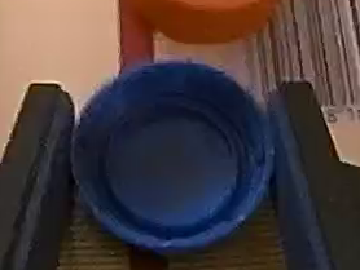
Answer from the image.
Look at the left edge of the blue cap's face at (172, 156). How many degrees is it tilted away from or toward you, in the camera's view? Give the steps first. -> Normal (right, down, forward): [-0.05, 0.07, -1.00]
Result: Away by 3°
